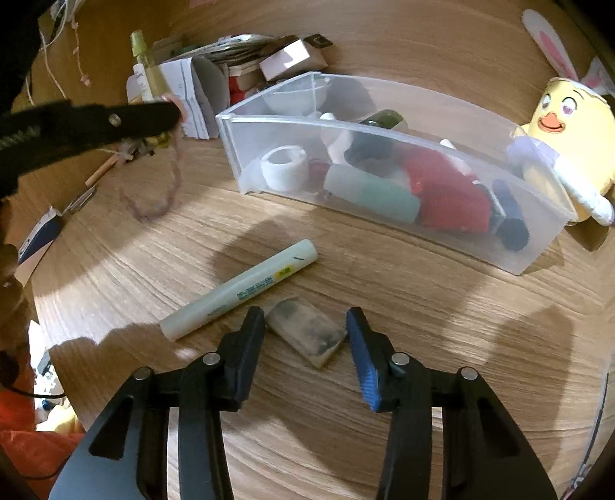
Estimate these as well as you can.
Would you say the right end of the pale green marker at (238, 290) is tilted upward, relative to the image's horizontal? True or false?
true
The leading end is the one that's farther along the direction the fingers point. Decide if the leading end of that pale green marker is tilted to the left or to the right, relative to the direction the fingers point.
to the right
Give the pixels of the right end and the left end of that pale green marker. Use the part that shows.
(314, 245) and (163, 334)
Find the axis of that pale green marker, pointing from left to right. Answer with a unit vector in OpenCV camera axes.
(0.83, -0.48, 0.29)
